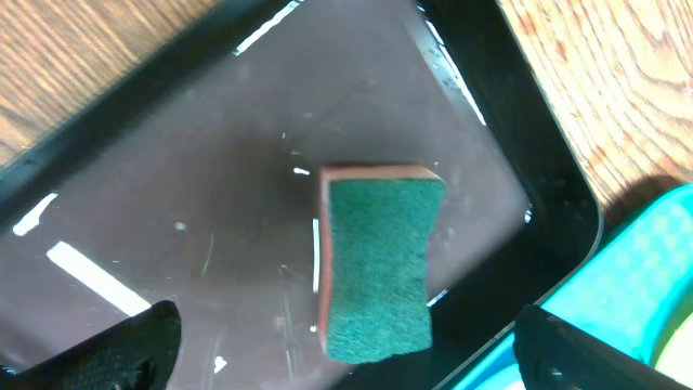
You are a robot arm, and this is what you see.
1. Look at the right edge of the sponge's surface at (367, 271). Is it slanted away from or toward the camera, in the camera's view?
Away.
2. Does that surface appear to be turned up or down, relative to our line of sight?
Down.
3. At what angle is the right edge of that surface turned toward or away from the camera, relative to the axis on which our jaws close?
10° away.
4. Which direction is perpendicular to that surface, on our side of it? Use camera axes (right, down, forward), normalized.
(0.17, 0.21, -0.96)
